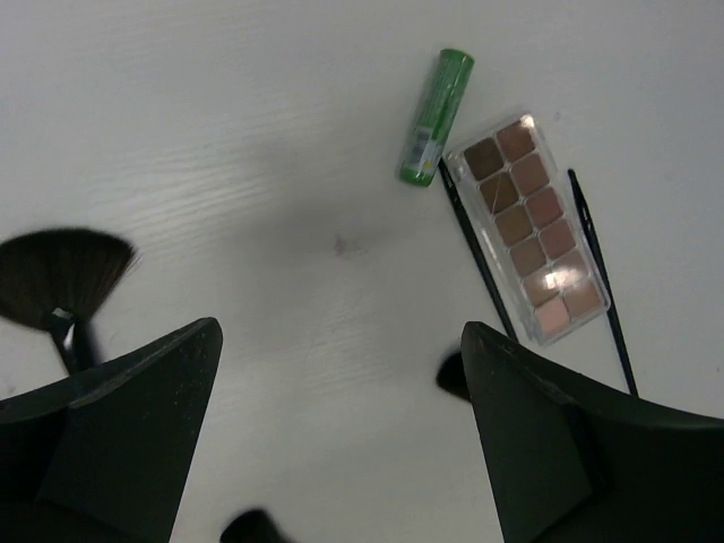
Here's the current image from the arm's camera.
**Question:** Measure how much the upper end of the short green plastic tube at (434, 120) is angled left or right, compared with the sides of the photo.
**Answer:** 20° right

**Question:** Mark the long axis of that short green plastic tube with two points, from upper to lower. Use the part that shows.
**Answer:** (459, 50) and (412, 183)

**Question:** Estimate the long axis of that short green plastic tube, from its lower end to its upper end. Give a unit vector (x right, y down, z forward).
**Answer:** (0.33, -0.94, -0.12)

